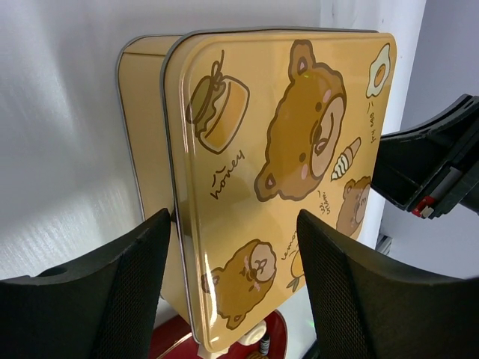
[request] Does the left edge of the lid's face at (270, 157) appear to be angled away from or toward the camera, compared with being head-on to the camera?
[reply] toward
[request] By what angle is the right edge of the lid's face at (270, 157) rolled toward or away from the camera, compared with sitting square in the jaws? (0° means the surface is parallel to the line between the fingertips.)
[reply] 41 degrees away
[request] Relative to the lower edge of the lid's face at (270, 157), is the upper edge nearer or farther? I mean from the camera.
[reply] nearer
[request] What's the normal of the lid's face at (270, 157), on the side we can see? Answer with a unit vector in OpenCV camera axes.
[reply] x=0.66, y=0.32, z=-0.68
